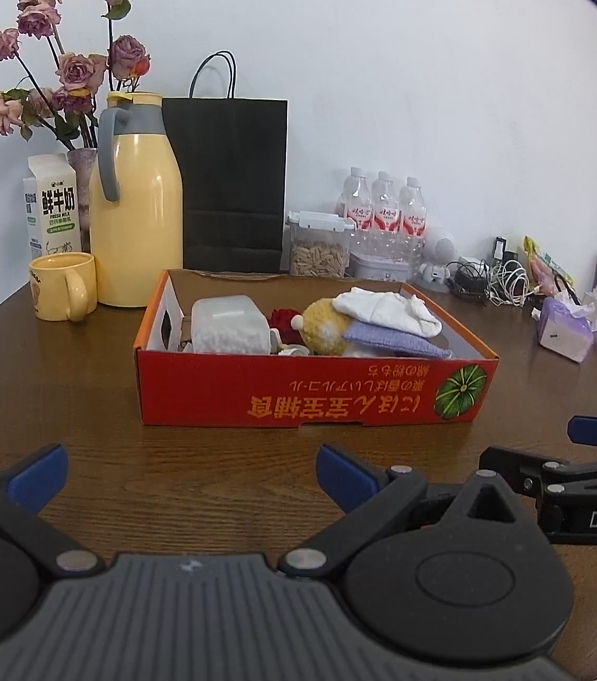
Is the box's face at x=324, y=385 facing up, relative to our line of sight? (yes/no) No
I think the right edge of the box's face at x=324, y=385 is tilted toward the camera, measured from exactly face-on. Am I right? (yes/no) No
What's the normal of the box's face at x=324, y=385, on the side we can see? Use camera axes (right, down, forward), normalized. (0.20, 0.47, -0.86)
